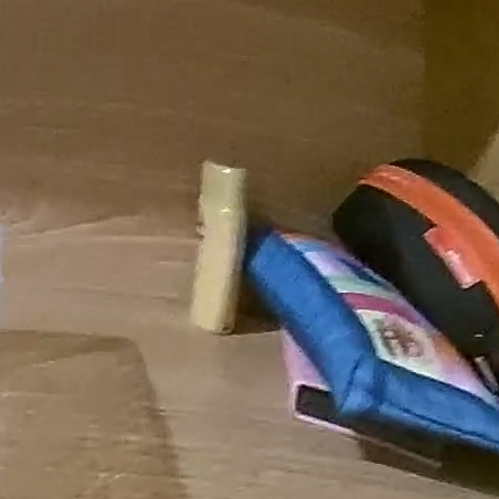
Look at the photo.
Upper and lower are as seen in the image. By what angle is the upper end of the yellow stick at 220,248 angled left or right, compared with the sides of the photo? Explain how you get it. Ends: upper 225,163; lower 211,334
Result: 4° right
